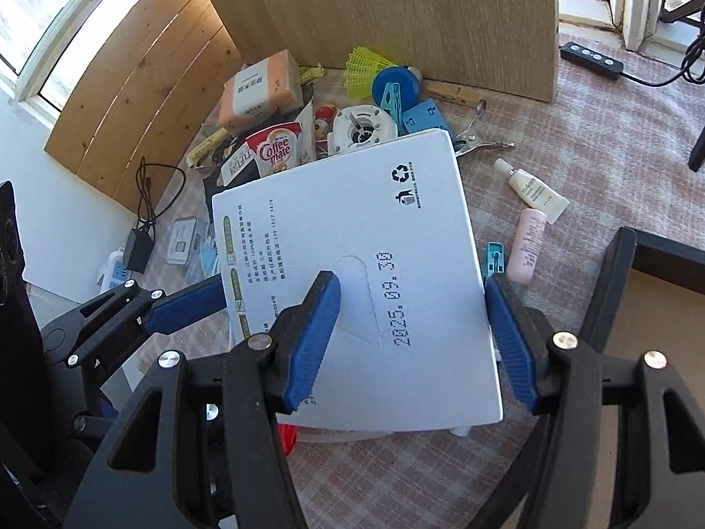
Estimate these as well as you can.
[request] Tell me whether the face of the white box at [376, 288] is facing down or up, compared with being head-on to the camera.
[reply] Down
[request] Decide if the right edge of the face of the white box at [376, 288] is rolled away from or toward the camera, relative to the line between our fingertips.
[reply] Toward
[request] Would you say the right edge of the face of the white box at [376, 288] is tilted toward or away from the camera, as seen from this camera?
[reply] Toward
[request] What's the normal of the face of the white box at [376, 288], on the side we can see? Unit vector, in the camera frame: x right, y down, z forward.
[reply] [-0.37, 0.07, -0.93]
